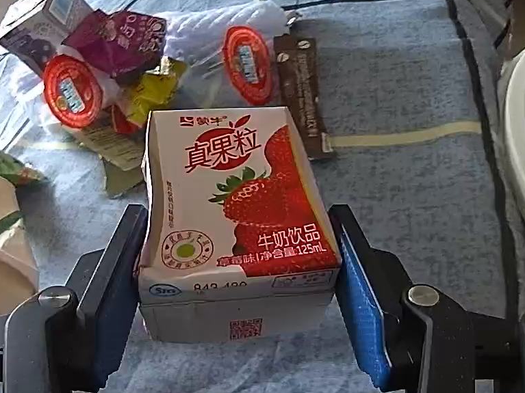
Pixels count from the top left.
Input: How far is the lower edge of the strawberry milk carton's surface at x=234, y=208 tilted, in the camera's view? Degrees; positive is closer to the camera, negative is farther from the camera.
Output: 40
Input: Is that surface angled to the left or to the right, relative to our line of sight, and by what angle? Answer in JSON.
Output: {"direction": "none", "degrees": 0}
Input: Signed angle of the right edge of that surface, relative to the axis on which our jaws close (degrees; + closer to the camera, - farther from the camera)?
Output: 0
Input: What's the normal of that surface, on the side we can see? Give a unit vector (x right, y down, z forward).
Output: x=0.05, y=-0.66, z=-0.75
